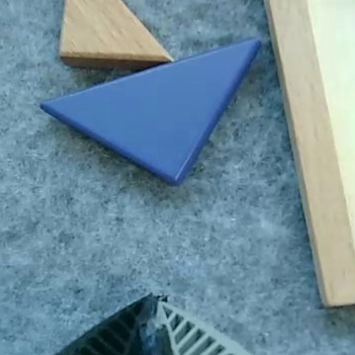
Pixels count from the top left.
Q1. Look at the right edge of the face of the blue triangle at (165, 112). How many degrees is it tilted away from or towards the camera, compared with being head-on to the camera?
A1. 7° towards the camera

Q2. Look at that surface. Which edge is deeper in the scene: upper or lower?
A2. the upper edge

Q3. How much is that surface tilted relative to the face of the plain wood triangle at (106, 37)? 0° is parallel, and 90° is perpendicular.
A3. 1°

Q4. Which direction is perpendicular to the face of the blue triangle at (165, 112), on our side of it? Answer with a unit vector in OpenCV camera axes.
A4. x=-0.09, y=-0.20, z=-0.98

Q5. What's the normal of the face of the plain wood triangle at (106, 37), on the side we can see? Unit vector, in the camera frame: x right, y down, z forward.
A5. x=-0.07, y=-0.21, z=-0.98

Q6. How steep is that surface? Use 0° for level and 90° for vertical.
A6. 2°

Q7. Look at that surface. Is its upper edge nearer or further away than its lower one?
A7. further away

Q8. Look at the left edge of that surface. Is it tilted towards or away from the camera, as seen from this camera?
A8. away from the camera

